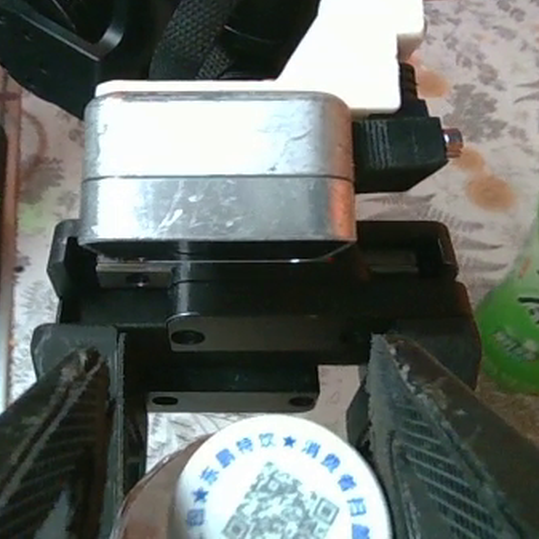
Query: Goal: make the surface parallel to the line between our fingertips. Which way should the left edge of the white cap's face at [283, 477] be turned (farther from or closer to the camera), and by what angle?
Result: Turn it 1° farther from the camera
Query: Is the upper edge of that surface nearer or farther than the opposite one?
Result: Farther
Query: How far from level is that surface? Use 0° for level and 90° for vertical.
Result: 4°
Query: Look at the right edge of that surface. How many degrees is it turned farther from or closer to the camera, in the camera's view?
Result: 4° farther from the camera
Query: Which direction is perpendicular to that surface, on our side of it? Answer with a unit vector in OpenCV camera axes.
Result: x=0.05, y=-0.52, z=-0.85
